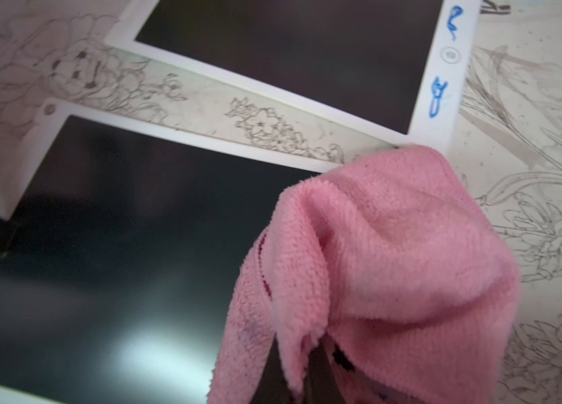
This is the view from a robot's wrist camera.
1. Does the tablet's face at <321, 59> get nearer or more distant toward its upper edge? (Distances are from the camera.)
more distant
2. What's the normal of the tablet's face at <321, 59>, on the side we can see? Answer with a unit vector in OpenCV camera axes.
x=-0.08, y=-0.27, z=-0.96
